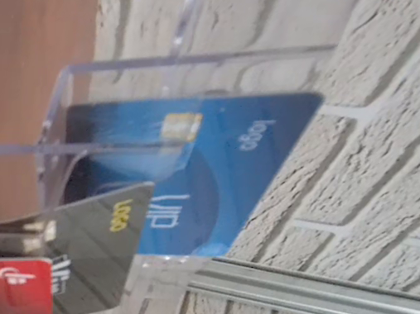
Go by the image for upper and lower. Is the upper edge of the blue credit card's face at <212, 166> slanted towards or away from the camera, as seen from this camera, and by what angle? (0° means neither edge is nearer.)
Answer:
towards the camera by 59°
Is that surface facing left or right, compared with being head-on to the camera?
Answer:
right
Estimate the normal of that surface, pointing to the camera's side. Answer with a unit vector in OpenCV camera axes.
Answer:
[0.14, 0.84, -0.52]
